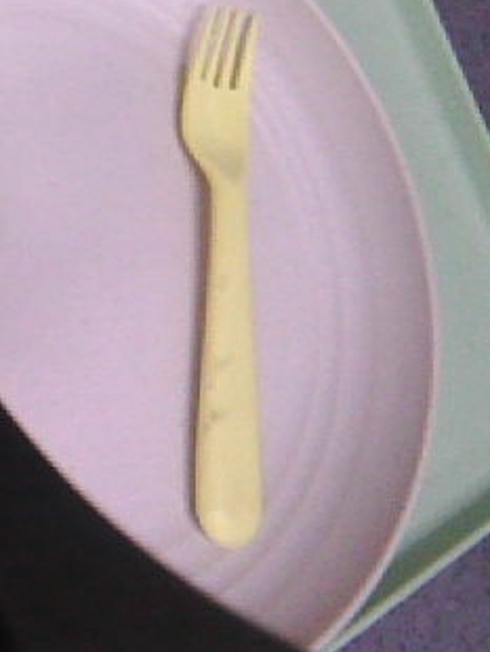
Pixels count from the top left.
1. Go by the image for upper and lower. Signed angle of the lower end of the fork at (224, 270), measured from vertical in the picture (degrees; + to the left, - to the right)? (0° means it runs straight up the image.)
-1
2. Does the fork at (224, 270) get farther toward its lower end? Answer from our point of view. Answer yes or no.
No
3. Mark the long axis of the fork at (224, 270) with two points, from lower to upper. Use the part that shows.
(231, 547) and (219, 9)
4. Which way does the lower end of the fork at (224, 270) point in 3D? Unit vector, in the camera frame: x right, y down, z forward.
(0.00, 0.98, -0.21)
